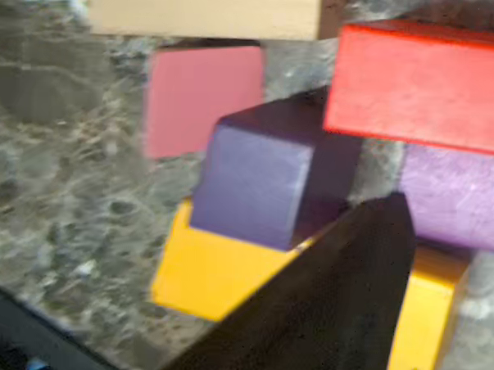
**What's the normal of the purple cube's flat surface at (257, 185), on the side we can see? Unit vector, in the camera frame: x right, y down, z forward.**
(-0.56, 0.24, -0.79)

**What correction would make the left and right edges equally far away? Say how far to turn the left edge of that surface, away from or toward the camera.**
turn it toward the camera by 34°

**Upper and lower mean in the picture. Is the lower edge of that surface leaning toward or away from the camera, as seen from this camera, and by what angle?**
away by 17°

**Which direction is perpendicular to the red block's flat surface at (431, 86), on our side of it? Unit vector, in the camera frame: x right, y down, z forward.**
(-0.58, 0.23, -0.78)

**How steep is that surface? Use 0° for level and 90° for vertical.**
0°

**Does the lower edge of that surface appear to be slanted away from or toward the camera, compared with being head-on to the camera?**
away

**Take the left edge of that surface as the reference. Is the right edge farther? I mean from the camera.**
nope

